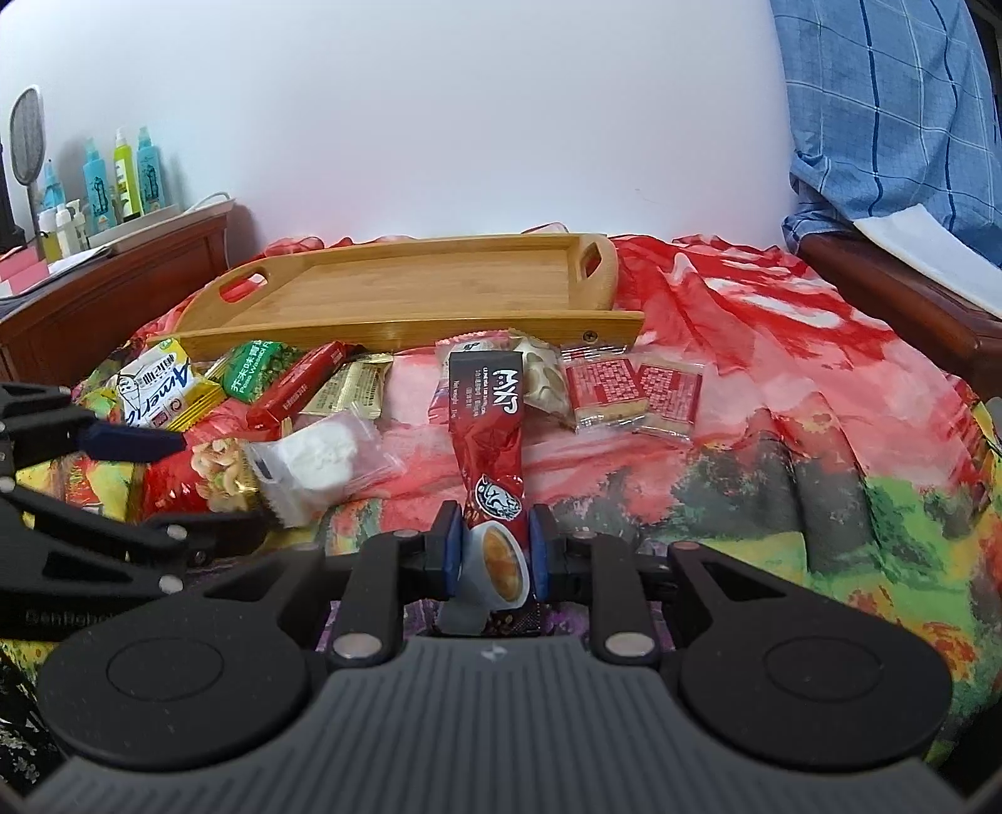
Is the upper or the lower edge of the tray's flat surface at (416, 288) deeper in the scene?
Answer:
the upper edge
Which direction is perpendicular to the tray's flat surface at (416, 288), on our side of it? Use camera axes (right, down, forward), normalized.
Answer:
(-0.07, -0.84, -0.53)
